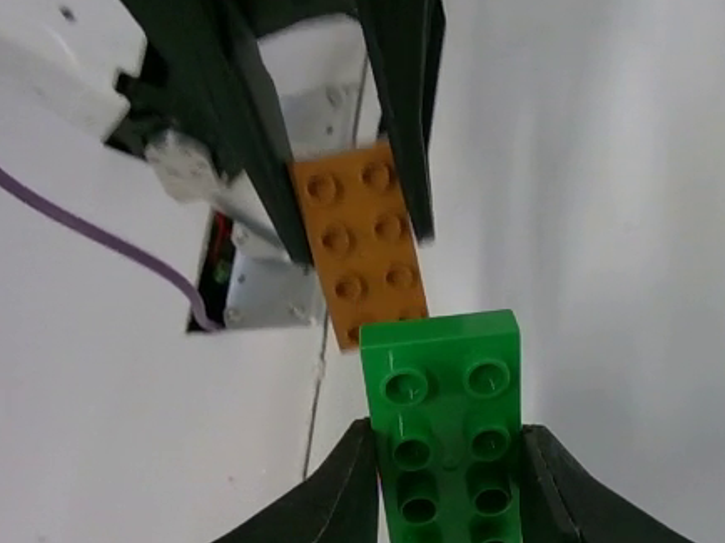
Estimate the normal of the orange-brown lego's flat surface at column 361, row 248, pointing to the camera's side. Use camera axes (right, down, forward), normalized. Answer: (0.05, 0.32, -0.95)
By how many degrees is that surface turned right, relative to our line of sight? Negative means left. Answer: 3
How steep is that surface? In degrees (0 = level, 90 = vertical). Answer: 54°
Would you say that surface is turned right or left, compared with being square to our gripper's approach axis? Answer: right
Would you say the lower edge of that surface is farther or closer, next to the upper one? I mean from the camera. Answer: farther
